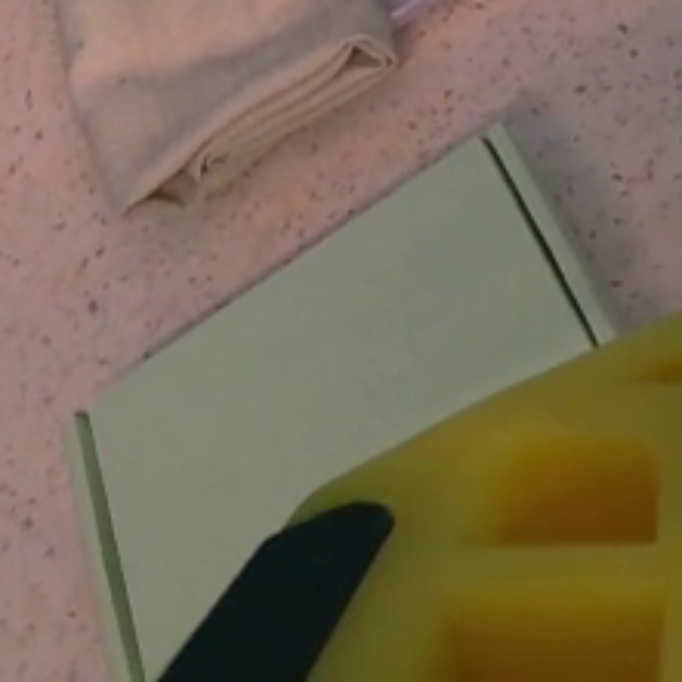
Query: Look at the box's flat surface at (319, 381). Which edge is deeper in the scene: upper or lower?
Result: Upper.
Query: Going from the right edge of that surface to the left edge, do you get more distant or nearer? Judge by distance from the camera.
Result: More distant.
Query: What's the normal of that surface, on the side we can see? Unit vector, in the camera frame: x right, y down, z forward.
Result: (-0.51, -0.30, -0.80)
